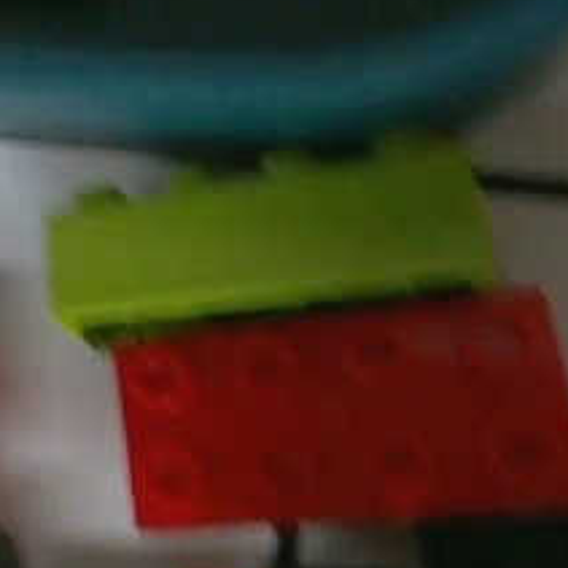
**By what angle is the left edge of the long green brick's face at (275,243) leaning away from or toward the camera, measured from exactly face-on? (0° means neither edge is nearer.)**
Away from the camera by 5°.

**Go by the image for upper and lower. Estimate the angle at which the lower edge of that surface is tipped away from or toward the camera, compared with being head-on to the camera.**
Toward the camera by 13°.

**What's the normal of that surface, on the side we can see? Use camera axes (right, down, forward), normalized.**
x=-0.08, y=-0.20, z=-0.98

